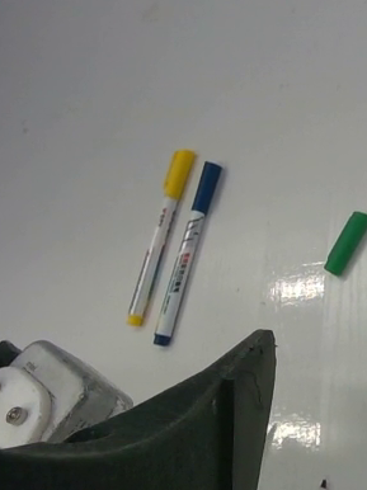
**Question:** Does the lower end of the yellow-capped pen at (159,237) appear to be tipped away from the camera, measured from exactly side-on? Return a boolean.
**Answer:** False

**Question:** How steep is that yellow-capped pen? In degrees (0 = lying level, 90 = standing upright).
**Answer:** 1 degree.

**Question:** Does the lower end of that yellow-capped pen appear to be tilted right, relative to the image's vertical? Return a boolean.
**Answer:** False

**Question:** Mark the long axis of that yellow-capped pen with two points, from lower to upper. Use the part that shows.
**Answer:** (133,325) and (186,149)

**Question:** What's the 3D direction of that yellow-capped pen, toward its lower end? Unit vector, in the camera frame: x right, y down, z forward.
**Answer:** (-0.27, 0.94, -0.20)

